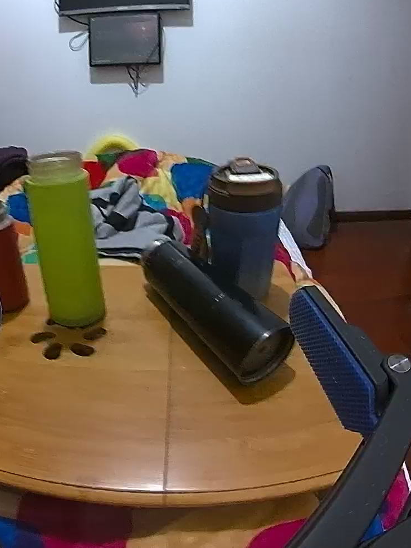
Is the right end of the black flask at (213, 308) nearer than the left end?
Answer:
yes
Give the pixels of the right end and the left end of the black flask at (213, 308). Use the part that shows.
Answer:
(280, 367) and (147, 248)
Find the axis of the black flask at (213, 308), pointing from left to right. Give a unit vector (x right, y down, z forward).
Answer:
x=0.56, y=0.46, z=-0.69
